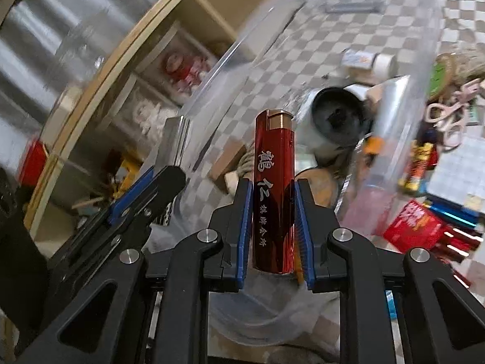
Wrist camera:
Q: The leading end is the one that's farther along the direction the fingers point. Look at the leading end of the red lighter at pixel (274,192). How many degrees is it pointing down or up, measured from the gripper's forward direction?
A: 58° up
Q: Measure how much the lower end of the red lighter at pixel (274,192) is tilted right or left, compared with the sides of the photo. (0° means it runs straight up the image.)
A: 2° left
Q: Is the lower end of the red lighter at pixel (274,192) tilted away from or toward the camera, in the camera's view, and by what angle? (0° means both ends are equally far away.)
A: 1° toward the camera
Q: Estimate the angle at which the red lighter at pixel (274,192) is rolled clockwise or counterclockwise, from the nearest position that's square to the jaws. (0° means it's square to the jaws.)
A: 2° clockwise
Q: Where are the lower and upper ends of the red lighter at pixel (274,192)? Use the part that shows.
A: (271,274) and (276,109)
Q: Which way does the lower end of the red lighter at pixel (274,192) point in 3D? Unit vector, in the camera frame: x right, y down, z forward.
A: [-0.05, 1.00, -0.06]
